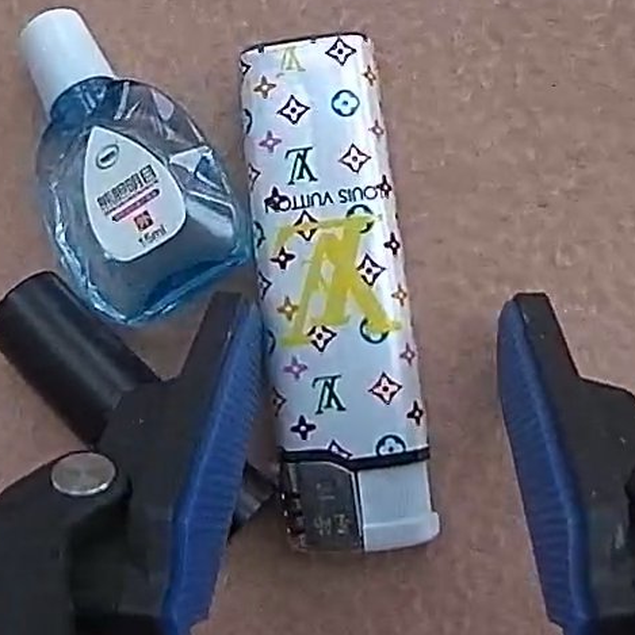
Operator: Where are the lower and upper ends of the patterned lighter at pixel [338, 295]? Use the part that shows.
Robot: [366, 552] and [313, 36]
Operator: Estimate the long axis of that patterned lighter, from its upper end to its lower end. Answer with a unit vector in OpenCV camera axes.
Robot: [0.09, 0.99, -0.05]
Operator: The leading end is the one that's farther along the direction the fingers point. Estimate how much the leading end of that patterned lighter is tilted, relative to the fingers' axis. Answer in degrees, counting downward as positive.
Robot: -58
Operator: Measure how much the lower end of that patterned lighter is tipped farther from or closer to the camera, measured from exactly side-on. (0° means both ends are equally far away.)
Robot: 5° closer
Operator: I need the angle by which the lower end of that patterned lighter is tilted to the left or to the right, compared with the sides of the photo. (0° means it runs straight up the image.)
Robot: 6° right
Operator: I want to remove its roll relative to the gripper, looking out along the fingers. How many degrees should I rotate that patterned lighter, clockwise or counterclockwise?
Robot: turn it 7° CW
